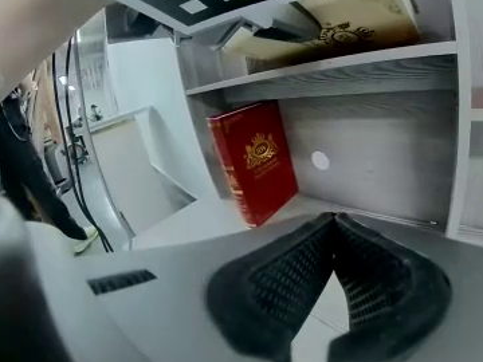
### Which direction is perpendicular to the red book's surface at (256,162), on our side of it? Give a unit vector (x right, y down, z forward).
x=0.57, y=0.18, z=-0.80

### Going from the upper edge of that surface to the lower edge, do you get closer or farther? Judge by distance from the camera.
farther

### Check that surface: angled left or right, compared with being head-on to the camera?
right

